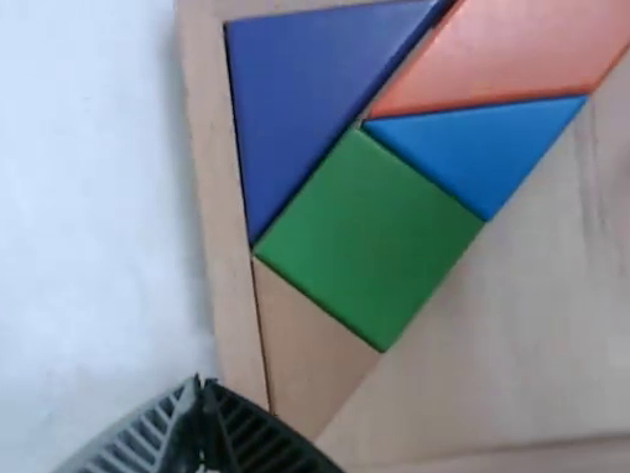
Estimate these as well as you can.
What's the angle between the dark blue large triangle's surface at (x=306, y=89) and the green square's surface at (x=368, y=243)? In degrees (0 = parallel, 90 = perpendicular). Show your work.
Normal (right, down, forward): x=0.10, y=-0.08, z=-0.99
Other normal: x=0.09, y=-0.12, z=-0.99
Result: 2 deg
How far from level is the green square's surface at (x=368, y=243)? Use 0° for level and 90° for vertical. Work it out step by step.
Normal (right, down, forward): x=0.09, y=-0.12, z=-0.99
Up: x=0.08, y=-0.13, z=-0.99
Result: 1 deg
